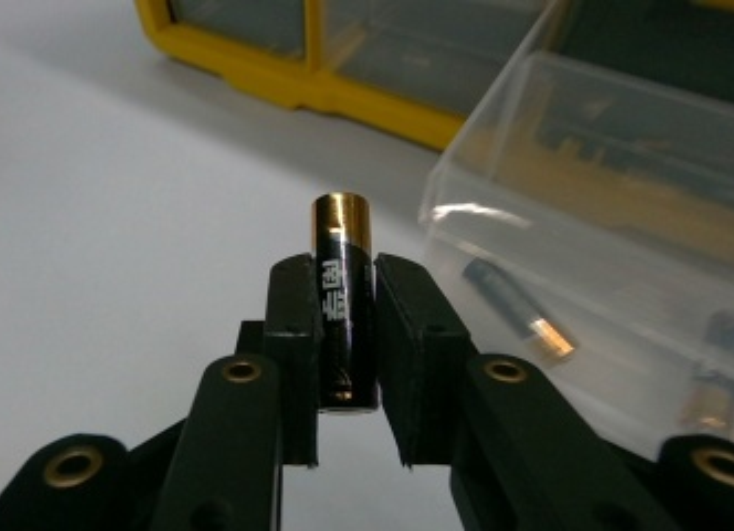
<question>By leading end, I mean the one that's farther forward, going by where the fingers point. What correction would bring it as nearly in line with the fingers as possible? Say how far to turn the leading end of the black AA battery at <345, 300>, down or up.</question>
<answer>turn it 48 degrees down</answer>
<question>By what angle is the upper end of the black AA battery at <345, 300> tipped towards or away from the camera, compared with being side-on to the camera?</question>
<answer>20 degrees away</answer>
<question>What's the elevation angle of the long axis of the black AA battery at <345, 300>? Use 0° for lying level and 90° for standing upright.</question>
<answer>13 degrees</answer>
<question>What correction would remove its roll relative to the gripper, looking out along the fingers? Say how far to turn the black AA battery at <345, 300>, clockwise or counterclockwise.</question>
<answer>turn it 1 degree clockwise</answer>
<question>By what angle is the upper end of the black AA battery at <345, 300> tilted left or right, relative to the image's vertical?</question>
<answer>3 degrees left</answer>
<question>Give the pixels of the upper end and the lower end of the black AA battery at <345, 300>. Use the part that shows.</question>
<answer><339, 193> and <350, 410></answer>
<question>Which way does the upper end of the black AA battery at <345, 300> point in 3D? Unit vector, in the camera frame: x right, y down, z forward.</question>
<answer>(-0.07, -0.92, 0.39)</answer>
